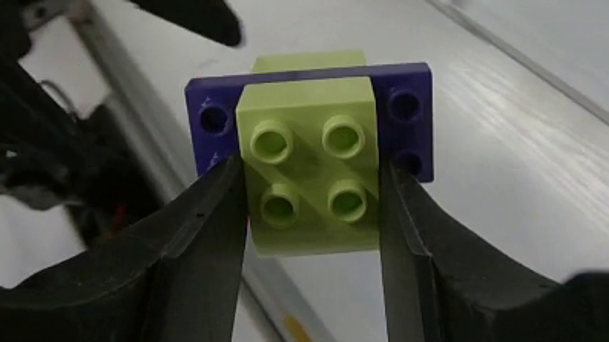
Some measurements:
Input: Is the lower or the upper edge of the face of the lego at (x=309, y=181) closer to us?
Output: The upper edge
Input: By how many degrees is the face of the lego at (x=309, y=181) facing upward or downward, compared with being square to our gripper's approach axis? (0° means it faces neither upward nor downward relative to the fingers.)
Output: 31 degrees upward
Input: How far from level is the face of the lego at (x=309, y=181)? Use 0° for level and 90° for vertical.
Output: 51 degrees
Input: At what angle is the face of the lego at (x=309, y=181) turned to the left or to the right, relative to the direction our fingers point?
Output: 2 degrees to the right
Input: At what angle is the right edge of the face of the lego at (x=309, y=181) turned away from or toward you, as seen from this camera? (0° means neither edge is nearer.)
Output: 1 degree toward me
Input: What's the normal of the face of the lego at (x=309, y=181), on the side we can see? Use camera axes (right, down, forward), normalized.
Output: x=-0.03, y=0.44, z=-0.90
